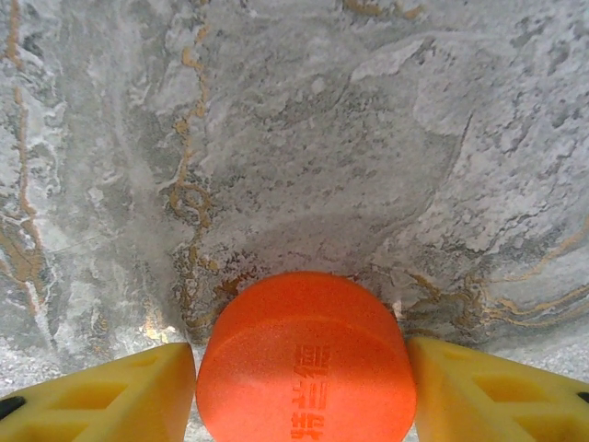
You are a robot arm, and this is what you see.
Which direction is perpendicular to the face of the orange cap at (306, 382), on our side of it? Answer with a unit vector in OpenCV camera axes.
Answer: [-0.02, 0.29, -0.96]
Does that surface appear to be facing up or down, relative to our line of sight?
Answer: down
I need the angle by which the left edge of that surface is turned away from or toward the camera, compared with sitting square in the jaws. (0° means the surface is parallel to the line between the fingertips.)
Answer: 1 degree away
